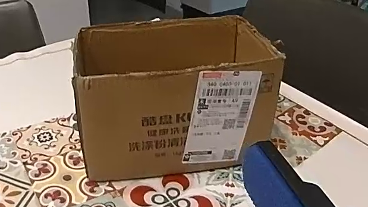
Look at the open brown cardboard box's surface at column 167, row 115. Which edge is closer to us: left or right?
the left edge

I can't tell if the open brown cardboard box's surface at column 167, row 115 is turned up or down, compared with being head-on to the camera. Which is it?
down

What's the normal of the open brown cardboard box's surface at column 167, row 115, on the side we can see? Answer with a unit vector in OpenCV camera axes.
[0.22, 0.54, -0.81]

